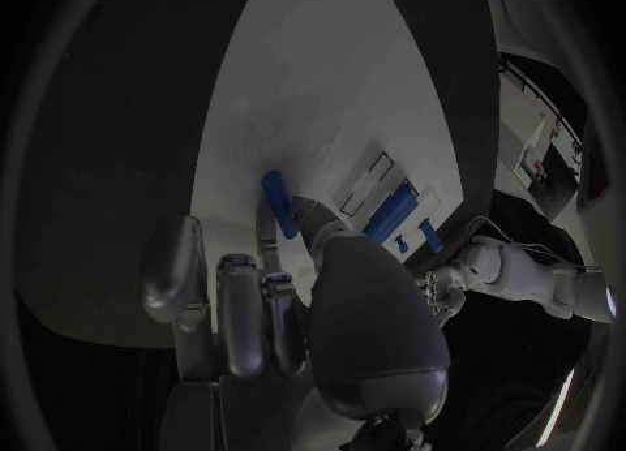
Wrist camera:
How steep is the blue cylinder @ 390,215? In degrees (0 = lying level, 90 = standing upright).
3°
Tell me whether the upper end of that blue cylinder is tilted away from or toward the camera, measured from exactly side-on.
toward
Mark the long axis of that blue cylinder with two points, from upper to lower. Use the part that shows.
414,190 and 367,238
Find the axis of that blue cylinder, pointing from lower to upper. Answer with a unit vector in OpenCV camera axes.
[0.59, -0.63, -0.50]
